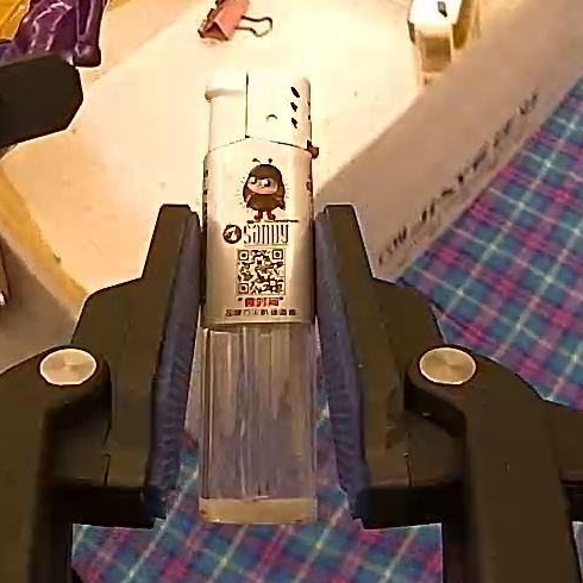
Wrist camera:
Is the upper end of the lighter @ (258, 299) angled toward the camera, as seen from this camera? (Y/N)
N

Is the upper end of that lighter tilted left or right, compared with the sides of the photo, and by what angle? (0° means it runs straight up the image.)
Right by 1°

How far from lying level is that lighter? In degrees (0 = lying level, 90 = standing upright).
14°

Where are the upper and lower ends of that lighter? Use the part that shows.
(260, 73) and (255, 523)

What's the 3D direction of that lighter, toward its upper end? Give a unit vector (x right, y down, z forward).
x=-0.01, y=-0.99, z=0.16

